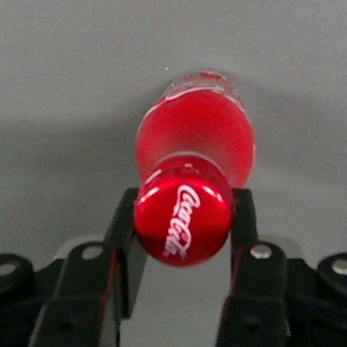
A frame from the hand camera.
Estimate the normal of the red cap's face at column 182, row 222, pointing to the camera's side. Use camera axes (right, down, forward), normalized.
(-0.01, 0.30, -0.95)

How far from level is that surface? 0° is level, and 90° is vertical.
5°

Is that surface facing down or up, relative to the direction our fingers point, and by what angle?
Up by 4°

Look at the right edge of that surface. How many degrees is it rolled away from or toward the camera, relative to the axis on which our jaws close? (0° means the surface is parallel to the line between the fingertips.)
Away by 4°

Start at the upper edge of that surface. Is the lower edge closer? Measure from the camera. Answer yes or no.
No

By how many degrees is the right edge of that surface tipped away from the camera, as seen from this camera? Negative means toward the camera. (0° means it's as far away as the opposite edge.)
0

